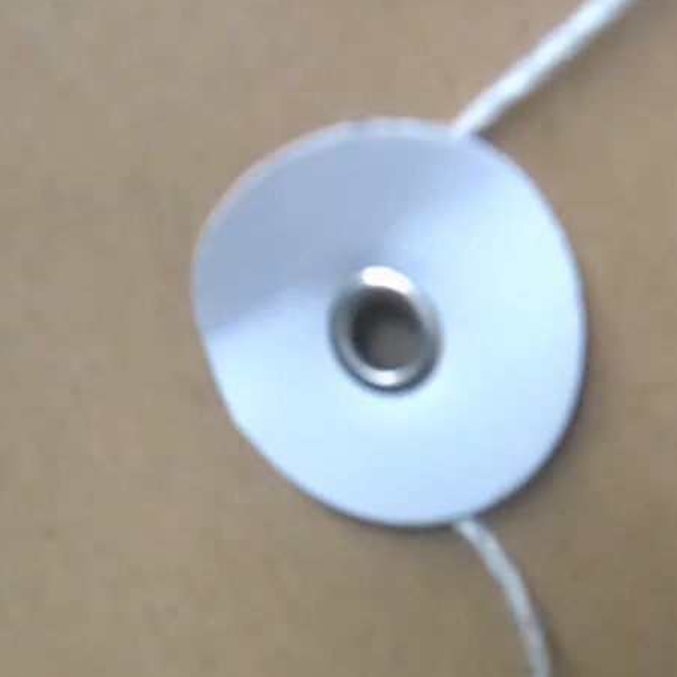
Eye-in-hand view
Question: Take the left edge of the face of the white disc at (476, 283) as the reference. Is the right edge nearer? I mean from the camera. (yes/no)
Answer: Yes.

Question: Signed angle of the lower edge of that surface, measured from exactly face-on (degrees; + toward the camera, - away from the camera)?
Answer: -5

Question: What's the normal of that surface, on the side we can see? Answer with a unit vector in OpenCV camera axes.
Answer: x=-0.35, y=0.14, z=-0.93

